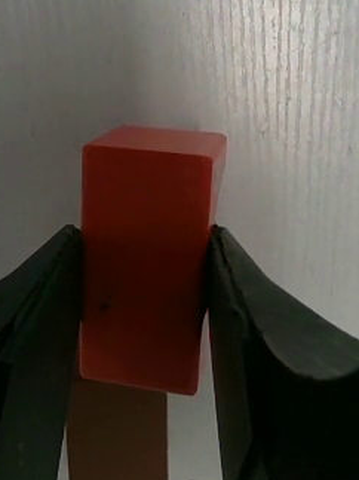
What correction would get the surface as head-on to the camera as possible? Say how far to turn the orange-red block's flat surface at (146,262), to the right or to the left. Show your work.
Normal (right, down, forward): x=-0.14, y=0.32, z=-0.94
Result: Turn it to the right by 12 degrees.
